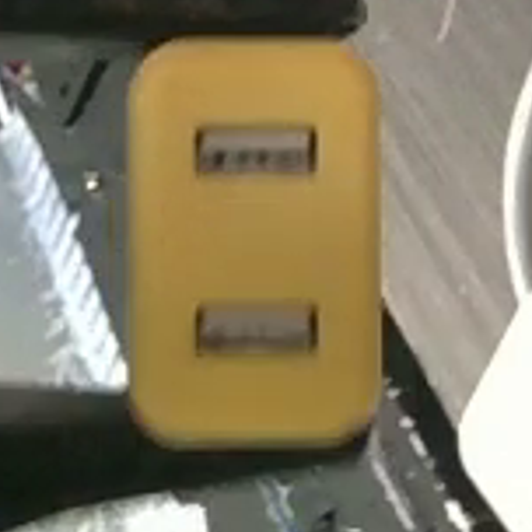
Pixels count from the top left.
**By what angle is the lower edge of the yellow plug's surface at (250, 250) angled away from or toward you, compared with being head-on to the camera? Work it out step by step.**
Normal (right, down, forward): [0.07, 0.12, -0.99]
Result: 6° away from me

